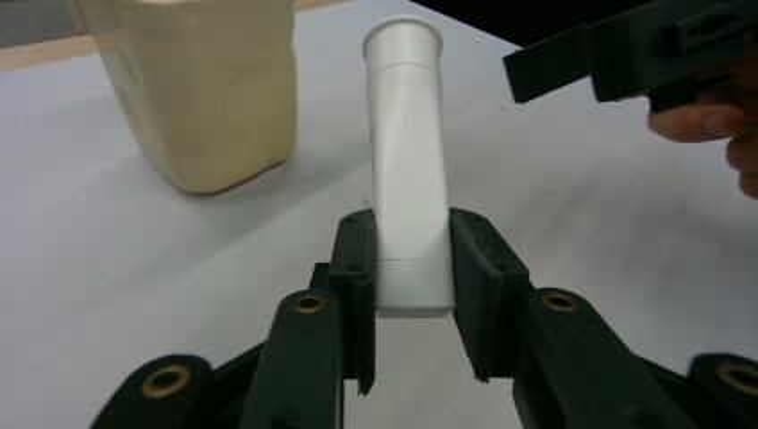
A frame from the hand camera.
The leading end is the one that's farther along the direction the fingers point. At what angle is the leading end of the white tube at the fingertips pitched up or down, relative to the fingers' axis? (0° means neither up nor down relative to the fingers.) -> 52° up
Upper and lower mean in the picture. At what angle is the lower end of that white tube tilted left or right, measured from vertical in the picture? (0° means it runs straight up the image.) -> 4° right
